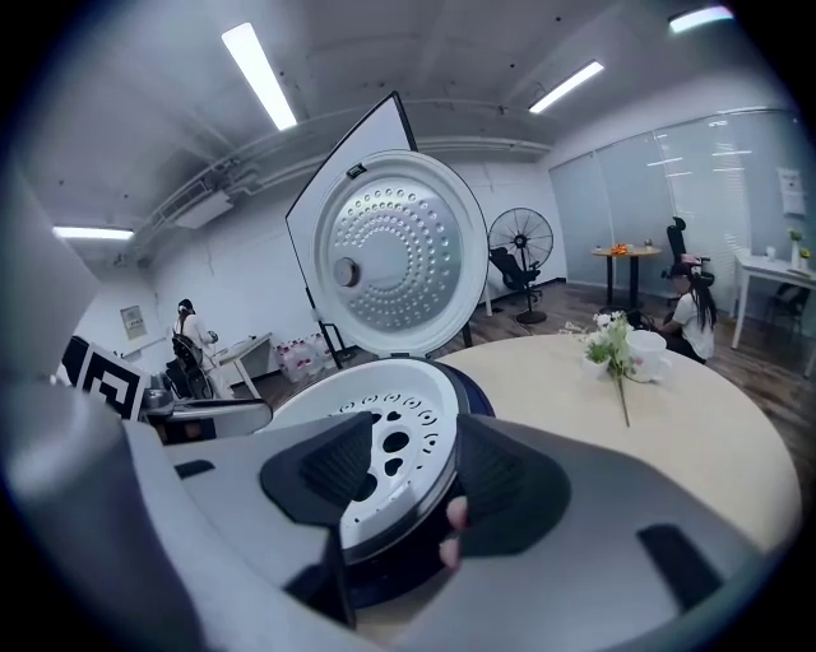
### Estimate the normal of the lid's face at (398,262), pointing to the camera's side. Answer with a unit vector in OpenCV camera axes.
(-0.45, 0.33, -0.83)

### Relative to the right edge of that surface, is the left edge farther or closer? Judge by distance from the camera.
Farther.

